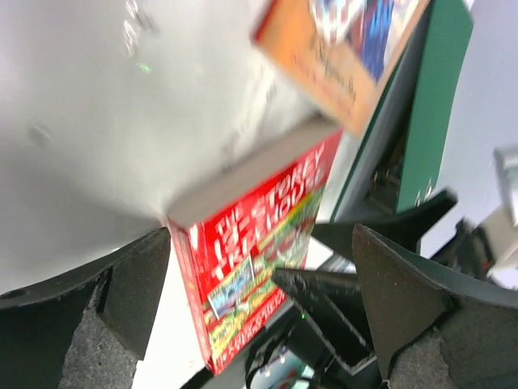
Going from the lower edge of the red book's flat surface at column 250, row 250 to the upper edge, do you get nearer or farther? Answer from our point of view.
nearer

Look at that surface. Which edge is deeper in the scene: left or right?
right

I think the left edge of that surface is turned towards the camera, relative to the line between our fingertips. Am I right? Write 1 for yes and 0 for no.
1

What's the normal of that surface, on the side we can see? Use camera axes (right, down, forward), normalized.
(0.74, 0.47, -0.49)

